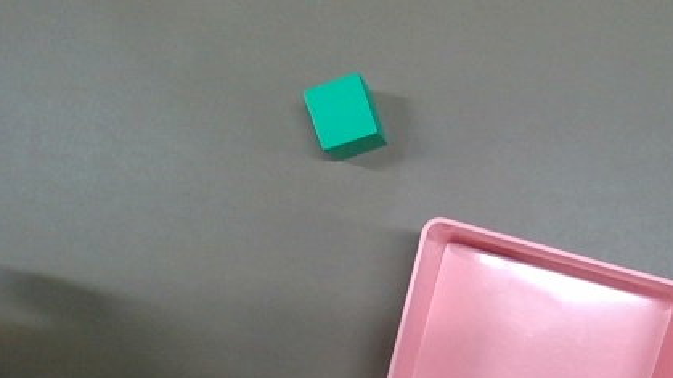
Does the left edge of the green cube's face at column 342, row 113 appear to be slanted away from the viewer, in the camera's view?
yes
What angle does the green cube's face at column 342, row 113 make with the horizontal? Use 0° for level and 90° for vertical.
4°
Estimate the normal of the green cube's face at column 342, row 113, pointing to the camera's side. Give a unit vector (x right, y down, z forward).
x=-0.30, y=-0.06, z=-0.95
